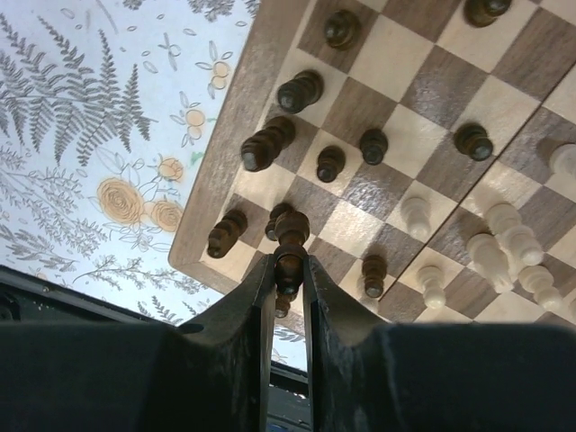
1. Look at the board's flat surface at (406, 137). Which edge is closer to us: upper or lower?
upper
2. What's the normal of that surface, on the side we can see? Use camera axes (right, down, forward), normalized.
x=-0.22, y=0.43, z=-0.88
